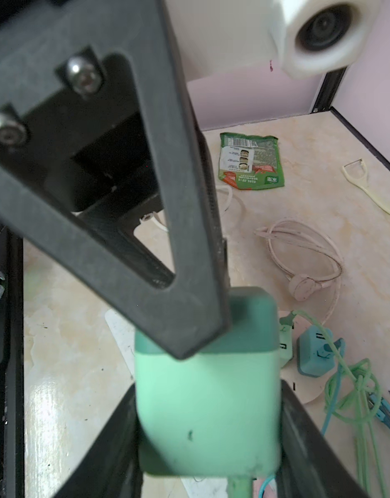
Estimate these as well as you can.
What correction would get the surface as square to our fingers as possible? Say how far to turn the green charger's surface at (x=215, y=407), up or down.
turn it down by 27°
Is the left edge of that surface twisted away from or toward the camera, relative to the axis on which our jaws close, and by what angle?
away by 2°
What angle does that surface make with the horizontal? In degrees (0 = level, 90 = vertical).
36°
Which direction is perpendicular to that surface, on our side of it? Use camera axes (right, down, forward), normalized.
x=-0.07, y=0.03, z=-1.00
